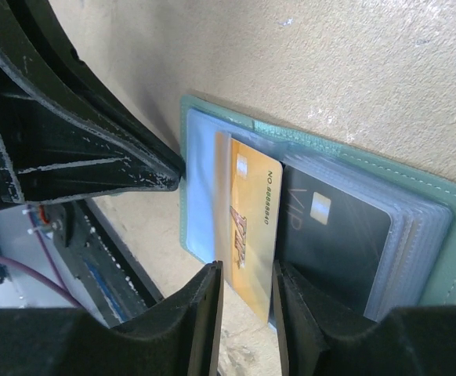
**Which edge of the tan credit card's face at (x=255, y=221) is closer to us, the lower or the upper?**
Upper.

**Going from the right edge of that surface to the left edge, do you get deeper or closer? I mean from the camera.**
Deeper.

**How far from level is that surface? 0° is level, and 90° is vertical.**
10 deg.

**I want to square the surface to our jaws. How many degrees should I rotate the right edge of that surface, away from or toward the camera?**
Turn it 52 deg away from the camera.

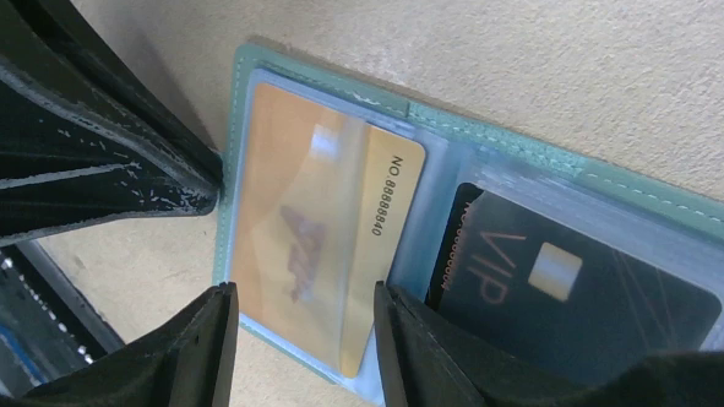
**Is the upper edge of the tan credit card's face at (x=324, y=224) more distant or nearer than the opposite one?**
Nearer.

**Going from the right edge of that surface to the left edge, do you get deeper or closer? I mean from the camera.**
Deeper.

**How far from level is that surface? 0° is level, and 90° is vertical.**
1 deg.

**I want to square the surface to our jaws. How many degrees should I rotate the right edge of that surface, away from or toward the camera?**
Turn it 34 deg away from the camera.

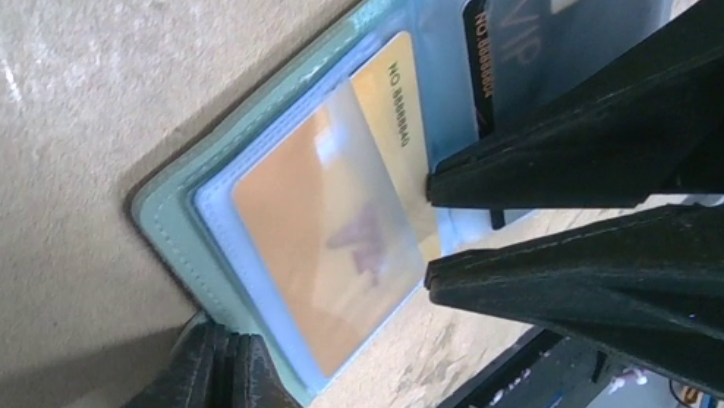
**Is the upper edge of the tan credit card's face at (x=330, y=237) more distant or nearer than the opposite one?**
Nearer.

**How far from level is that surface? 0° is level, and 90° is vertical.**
0 deg.

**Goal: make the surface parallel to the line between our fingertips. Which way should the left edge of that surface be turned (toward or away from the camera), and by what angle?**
Turn it 38 deg away from the camera.

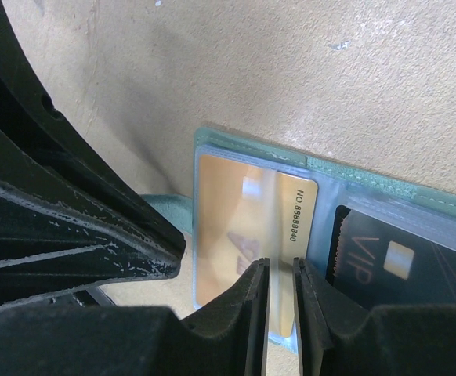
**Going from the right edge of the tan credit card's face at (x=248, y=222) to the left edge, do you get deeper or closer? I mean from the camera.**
Deeper.

